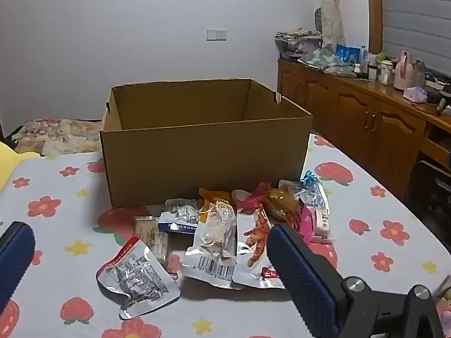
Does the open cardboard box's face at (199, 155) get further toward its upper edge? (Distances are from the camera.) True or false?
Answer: false
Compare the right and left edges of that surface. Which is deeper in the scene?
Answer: the right edge
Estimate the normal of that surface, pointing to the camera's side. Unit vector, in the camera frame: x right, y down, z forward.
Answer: x=0.30, y=0.54, z=-0.78
